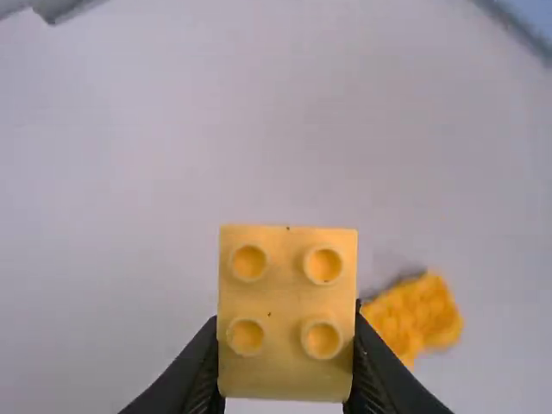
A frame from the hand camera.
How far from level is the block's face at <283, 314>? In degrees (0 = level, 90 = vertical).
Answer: 19 degrees
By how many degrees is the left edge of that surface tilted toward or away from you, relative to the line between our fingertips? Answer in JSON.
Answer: {"direction": "away", "degrees": 1}
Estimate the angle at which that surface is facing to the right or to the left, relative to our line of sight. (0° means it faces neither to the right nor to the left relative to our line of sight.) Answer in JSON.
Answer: {"direction": "left", "degrees": 2}
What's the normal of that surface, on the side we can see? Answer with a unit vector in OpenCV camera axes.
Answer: [-0.05, -0.02, -1.00]
